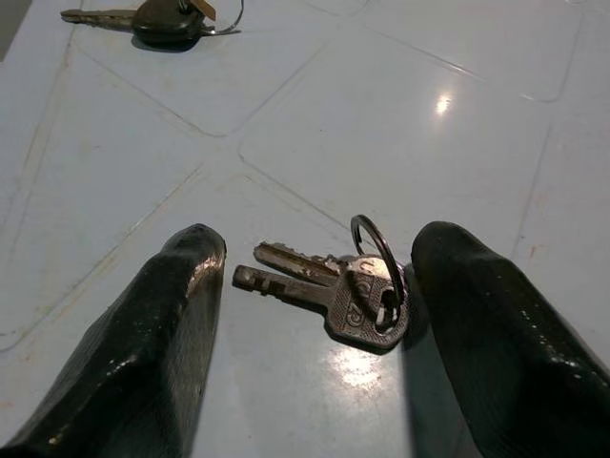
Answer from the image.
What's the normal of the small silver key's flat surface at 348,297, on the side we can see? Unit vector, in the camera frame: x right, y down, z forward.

x=-0.07, y=-0.54, z=-0.84

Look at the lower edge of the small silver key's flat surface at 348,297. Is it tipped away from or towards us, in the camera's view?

towards us

